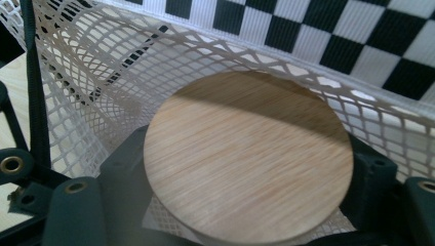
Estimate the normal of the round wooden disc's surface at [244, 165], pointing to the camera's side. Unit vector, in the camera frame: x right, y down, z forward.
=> x=0.01, y=-0.41, z=-0.91
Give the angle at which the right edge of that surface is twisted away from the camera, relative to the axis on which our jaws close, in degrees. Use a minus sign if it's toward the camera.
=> 0
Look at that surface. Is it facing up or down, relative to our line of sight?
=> up
